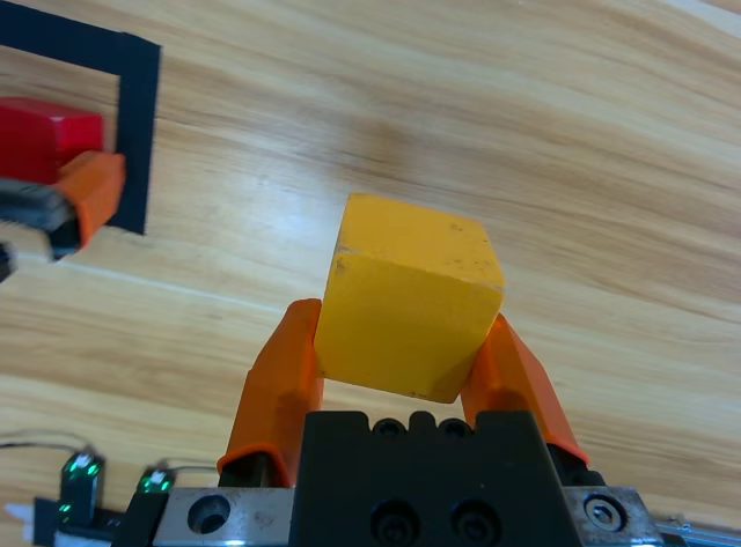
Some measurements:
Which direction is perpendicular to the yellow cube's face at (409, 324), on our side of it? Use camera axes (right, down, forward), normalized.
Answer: [-0.05, 0.49, -0.87]
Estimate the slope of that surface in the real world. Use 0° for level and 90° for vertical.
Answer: 8 degrees
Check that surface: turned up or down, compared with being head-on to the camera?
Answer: down
